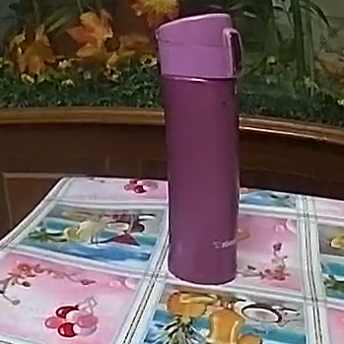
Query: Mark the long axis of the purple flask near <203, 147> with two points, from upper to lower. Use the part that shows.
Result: <191, 10> and <202, 285>
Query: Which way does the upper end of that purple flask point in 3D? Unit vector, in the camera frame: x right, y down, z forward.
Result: x=0.00, y=-0.96, z=-0.26
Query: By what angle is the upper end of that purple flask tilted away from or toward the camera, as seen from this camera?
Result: Toward the camera by 13 deg.
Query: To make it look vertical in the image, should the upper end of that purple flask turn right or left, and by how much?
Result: Turn it right by 2 deg.
